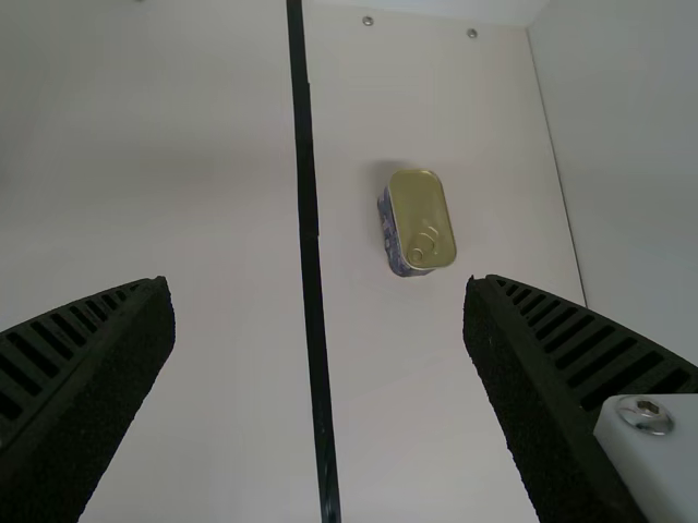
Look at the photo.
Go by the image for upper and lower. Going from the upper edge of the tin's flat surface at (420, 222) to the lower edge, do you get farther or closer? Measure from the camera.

closer

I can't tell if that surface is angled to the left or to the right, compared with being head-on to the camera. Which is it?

right

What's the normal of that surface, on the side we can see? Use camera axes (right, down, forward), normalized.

x=0.17, y=-0.22, z=-0.96

